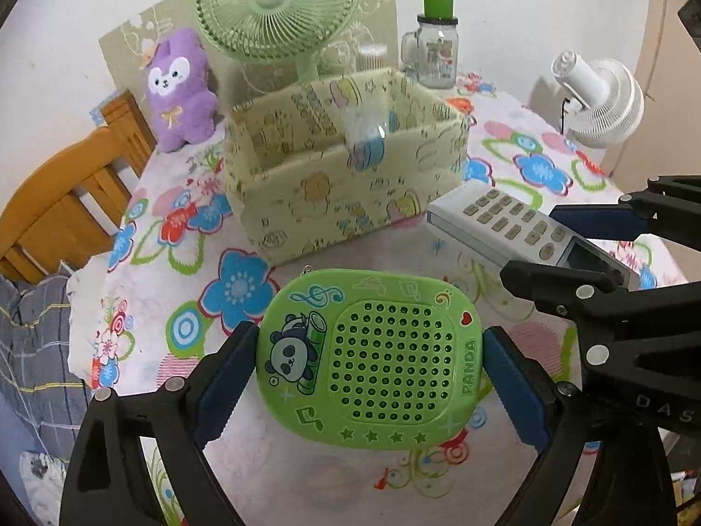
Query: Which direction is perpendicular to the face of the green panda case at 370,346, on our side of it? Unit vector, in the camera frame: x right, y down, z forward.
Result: (-0.03, -0.29, -0.96)
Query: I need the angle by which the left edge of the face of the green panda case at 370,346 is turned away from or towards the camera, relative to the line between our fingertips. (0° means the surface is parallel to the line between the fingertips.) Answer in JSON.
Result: {"direction": "towards", "degrees": 1}
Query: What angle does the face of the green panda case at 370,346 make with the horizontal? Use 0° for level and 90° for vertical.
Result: 17°
